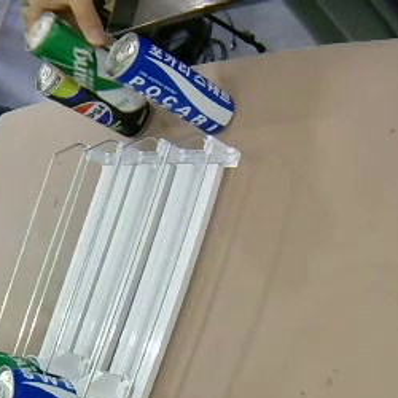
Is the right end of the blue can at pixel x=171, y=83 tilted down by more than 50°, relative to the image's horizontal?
No.
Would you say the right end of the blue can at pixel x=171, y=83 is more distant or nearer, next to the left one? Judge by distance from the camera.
More distant.
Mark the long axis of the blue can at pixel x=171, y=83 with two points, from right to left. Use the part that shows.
x=229, y=121 and x=111, y=49
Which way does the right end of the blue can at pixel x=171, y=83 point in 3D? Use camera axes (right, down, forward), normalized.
[0.70, 0.37, 0.61]
